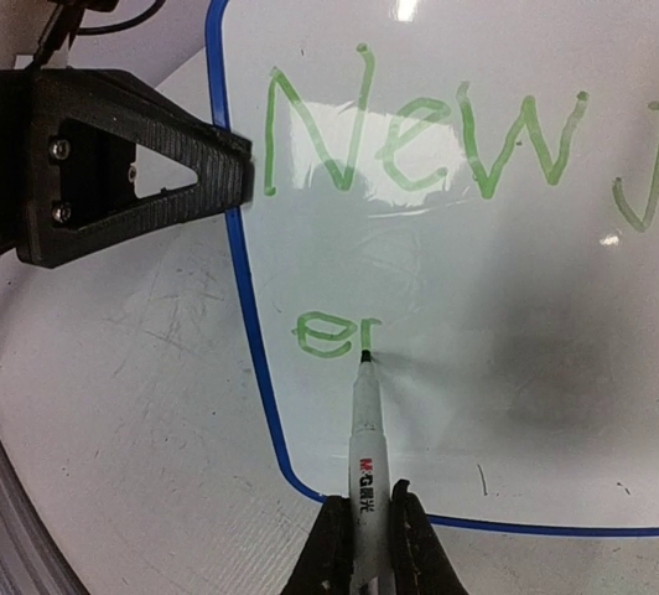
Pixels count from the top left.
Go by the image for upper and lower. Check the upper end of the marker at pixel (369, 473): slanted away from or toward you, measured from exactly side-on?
Away
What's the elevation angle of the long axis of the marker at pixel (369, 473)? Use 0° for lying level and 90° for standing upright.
31 deg
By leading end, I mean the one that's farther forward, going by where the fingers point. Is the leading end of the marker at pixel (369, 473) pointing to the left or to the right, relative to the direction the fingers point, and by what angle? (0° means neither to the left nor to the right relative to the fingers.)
Left by 1 deg
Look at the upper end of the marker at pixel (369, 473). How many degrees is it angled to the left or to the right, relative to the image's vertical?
Left by 2 deg
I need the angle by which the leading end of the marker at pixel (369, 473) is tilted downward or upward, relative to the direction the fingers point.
Up by 1 deg
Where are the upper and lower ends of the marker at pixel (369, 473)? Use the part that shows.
(365, 351) and (372, 594)
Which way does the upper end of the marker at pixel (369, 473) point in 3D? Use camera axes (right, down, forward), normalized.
(0.06, -0.45, 0.89)
